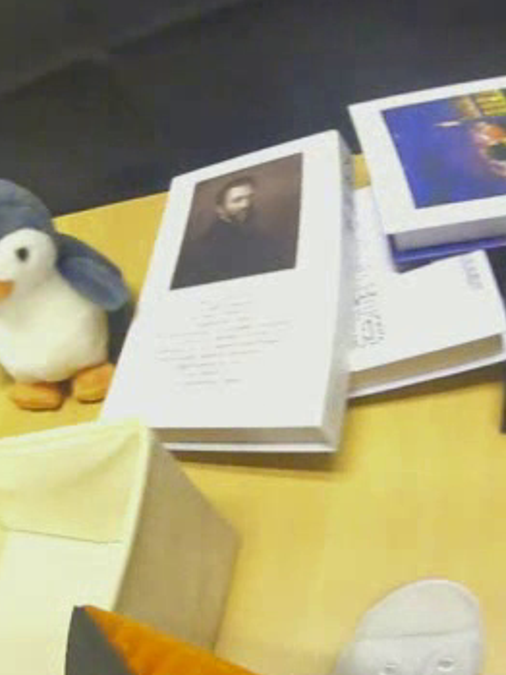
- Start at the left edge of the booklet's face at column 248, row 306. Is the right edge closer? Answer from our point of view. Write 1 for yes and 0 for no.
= 1
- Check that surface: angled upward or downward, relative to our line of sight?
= Upward.
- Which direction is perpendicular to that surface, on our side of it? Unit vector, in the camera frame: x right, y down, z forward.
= [-0.44, -0.57, -0.70]
